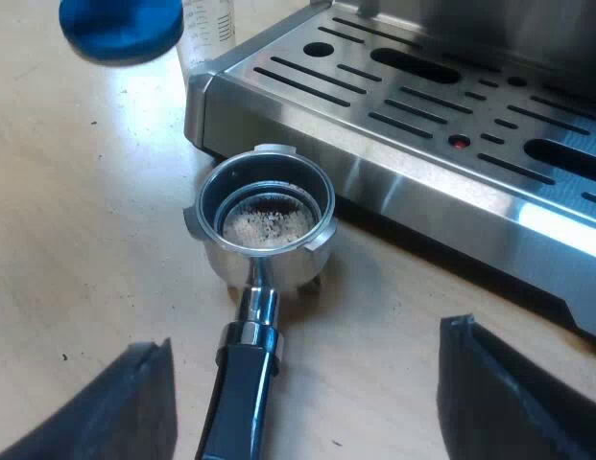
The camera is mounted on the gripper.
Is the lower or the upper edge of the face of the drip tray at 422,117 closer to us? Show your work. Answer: Normal (right, down, forward): [-0.02, -0.71, -0.70]
Result: lower
